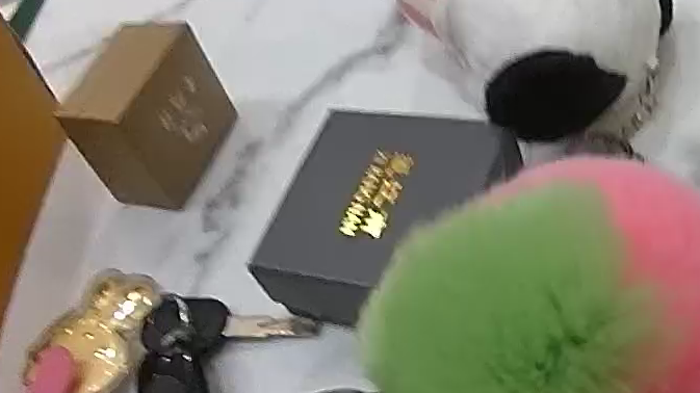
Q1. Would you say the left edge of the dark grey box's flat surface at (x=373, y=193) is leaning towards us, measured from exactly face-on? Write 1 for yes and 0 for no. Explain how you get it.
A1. Normal (right, down, forward): (-0.35, -0.61, -0.72)
Result: 0

